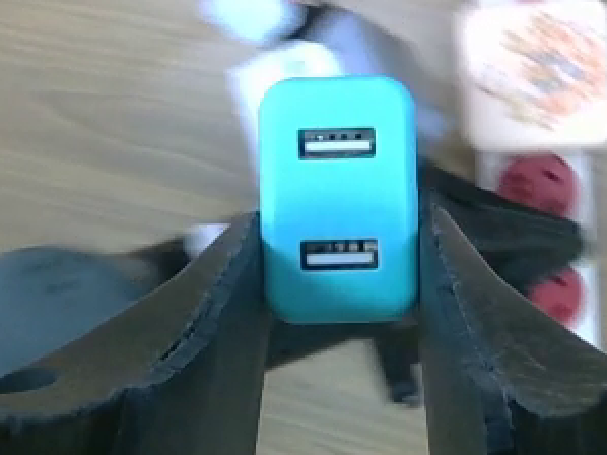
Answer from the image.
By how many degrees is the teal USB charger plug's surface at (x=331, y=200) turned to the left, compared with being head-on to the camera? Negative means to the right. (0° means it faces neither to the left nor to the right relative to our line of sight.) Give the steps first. Normal (right, down, forward): x=-0.15, y=0.09, z=-0.99
Result: 7
